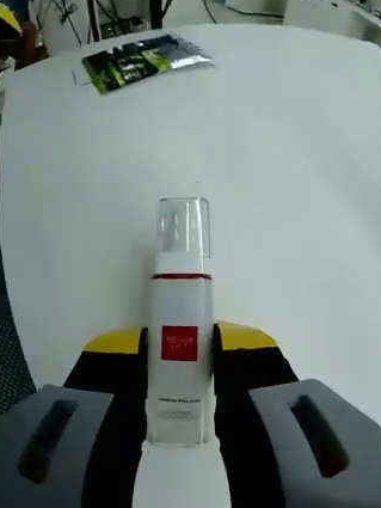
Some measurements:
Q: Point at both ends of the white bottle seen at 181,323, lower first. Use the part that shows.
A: 180,445 and 182,198
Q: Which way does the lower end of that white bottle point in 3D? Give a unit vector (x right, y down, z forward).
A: x=0.01, y=0.97, z=-0.26
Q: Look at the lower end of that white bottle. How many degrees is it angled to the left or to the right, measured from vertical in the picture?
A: 0 degrees
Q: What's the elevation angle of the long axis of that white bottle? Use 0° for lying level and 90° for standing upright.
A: 6 degrees
